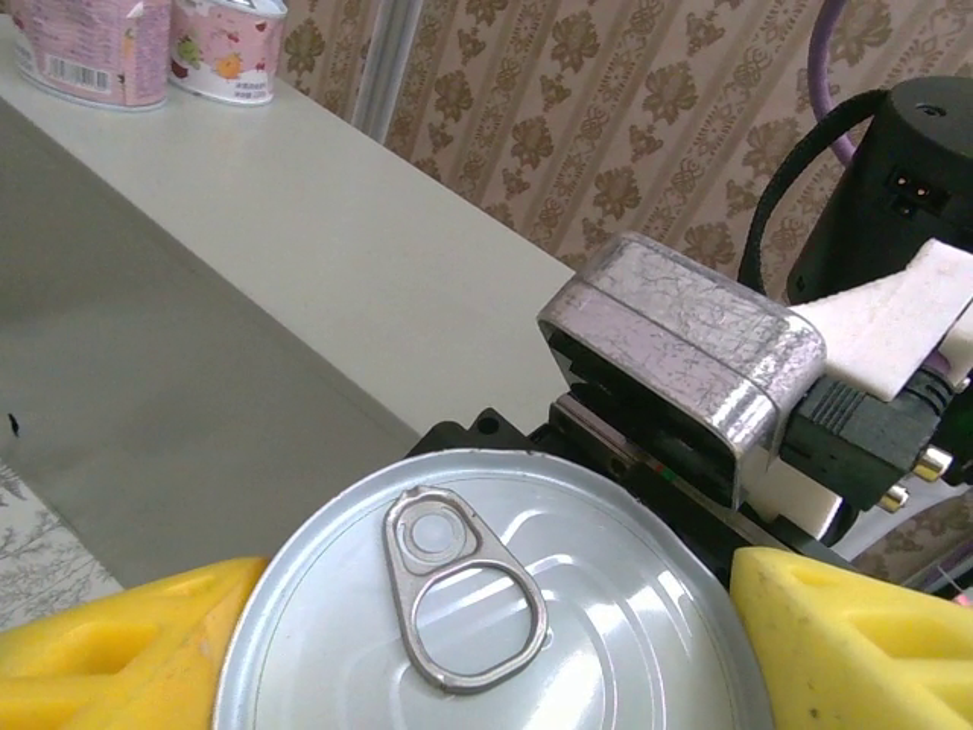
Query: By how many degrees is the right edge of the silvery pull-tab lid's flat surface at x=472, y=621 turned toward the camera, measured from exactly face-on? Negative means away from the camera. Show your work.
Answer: Normal (right, down, forward): x=0.14, y=-0.57, z=-0.81
Result: -7
